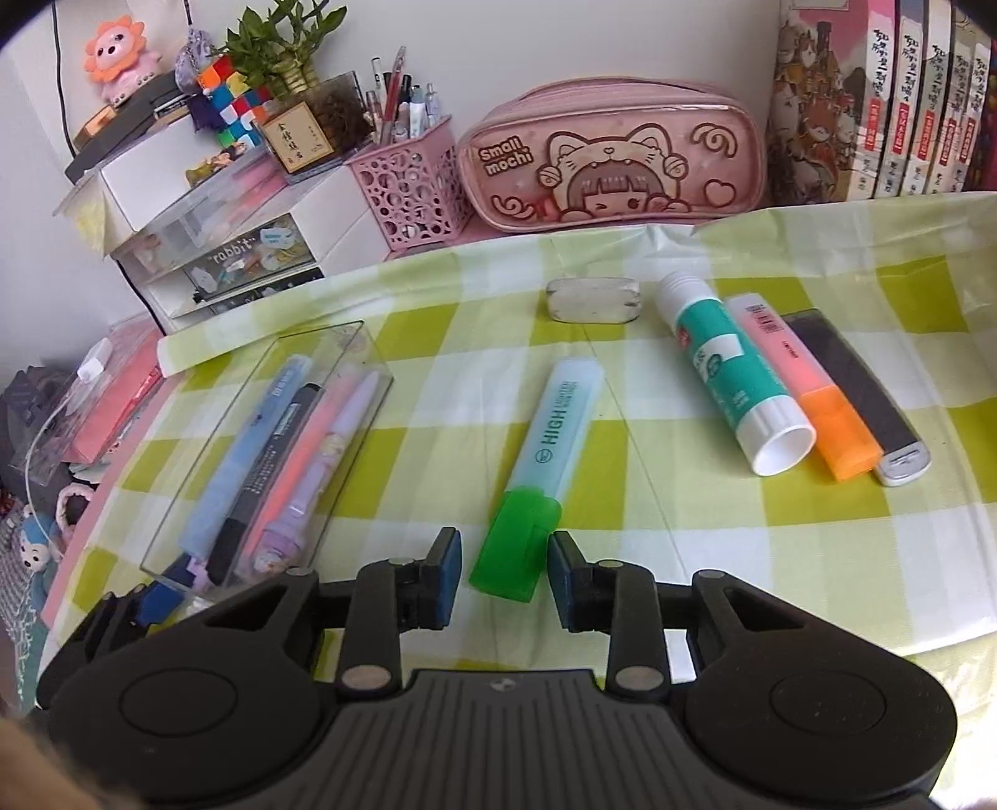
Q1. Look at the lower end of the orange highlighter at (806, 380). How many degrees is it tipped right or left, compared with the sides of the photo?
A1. 34 degrees right

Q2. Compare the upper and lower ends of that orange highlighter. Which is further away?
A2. the upper end

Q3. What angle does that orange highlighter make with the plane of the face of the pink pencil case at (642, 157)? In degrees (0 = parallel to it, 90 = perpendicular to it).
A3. 76 degrees

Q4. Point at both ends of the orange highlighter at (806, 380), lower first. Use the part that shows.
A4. (865, 475) and (738, 290)

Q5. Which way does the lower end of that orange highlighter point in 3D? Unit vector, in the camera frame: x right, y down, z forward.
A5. (0.10, 0.71, -0.69)

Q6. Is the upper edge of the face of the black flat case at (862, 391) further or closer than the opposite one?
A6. further

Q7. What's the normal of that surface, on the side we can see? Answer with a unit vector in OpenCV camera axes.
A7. (-0.28, -0.68, -0.68)

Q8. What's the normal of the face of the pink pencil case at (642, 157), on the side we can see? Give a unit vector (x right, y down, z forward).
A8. (-0.14, 0.69, -0.71)

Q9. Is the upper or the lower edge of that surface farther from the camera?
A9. the lower edge

